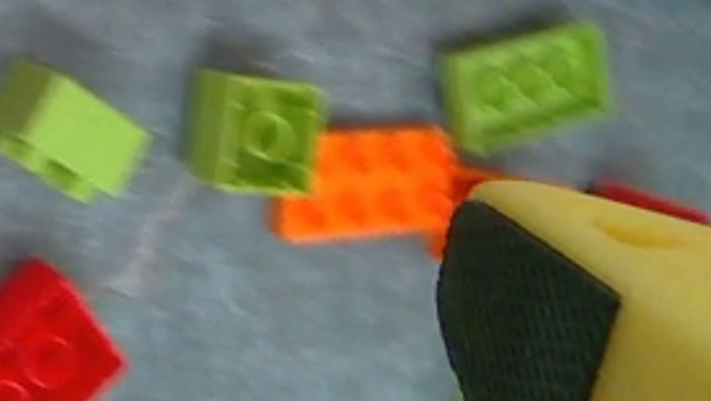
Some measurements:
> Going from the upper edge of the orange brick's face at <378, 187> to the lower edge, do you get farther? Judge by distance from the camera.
Yes
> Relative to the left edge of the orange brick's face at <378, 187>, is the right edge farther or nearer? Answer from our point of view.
Farther
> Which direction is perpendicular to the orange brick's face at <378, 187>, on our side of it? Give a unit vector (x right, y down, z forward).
x=0.63, y=0.16, z=-0.76
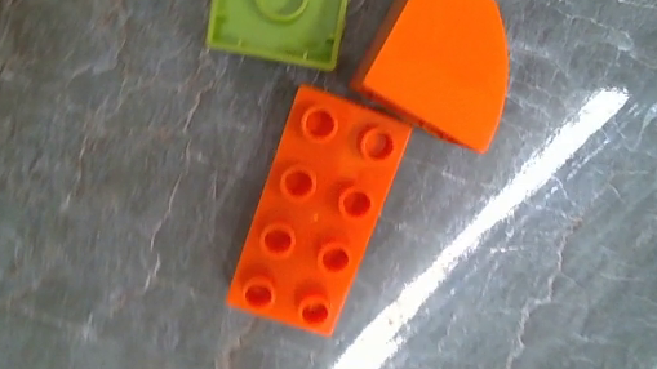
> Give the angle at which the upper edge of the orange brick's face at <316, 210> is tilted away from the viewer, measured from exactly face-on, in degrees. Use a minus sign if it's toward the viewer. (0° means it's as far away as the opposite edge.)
-13
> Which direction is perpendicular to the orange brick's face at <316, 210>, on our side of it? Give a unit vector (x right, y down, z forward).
x=0.05, y=0.17, z=-0.98
